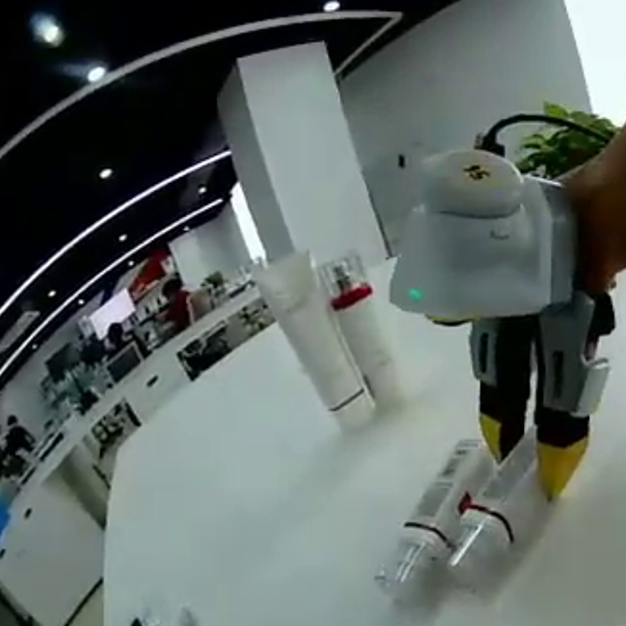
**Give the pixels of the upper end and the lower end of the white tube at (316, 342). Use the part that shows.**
(274, 259) and (363, 424)

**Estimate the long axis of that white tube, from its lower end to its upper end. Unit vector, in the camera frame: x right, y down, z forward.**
(-0.48, -0.87, -0.12)

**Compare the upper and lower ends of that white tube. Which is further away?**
Lower

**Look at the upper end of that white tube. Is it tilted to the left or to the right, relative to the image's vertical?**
Left

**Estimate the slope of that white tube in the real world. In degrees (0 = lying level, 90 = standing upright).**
85 degrees

